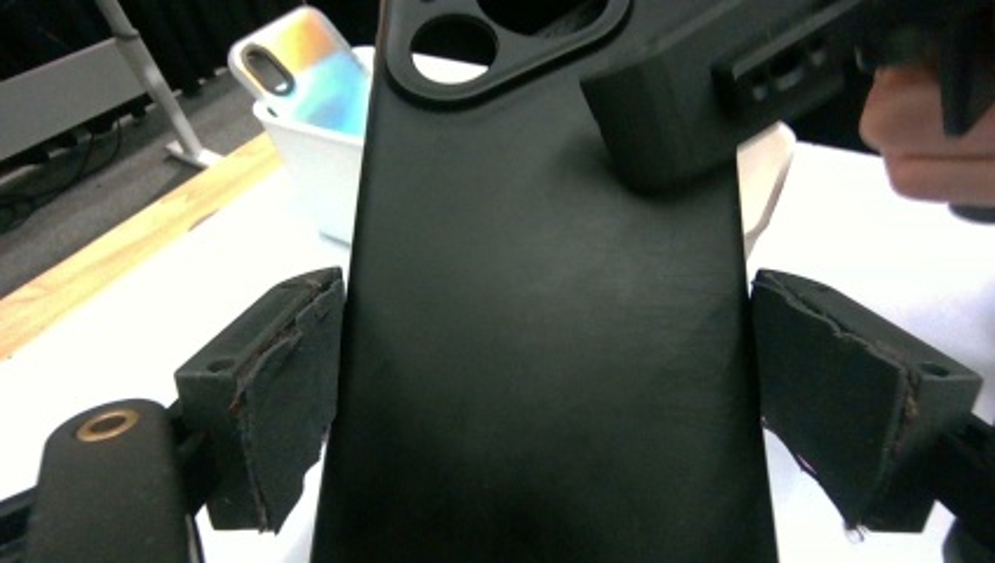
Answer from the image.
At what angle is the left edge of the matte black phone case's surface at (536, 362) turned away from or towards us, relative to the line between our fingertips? 0 deg
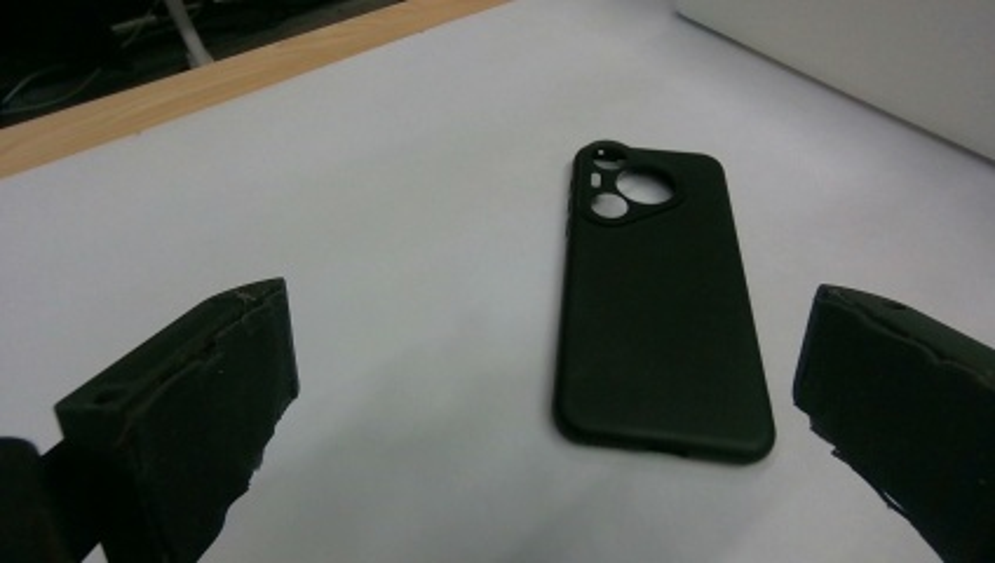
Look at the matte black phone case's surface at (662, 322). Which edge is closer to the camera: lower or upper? lower
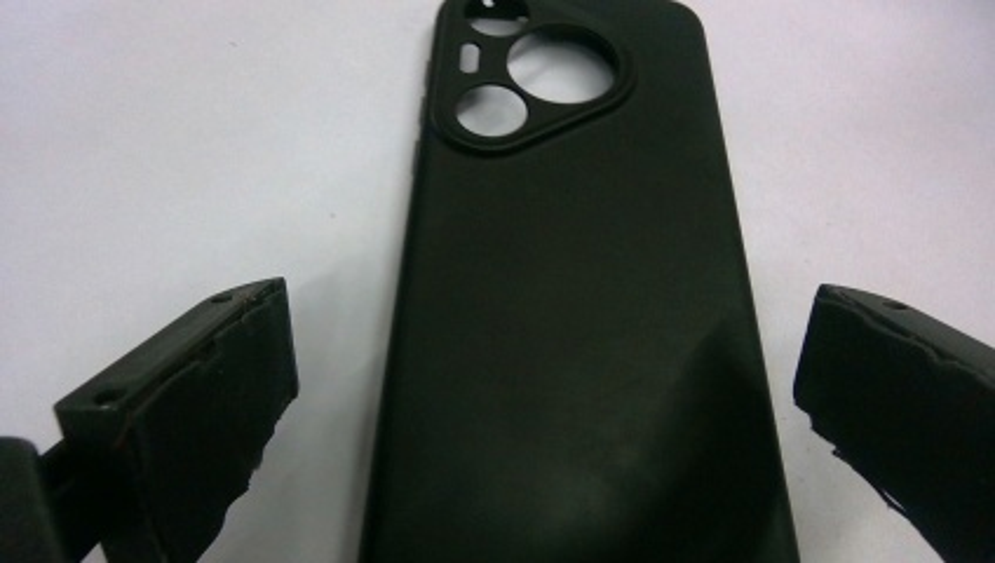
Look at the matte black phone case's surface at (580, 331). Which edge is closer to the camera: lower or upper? lower
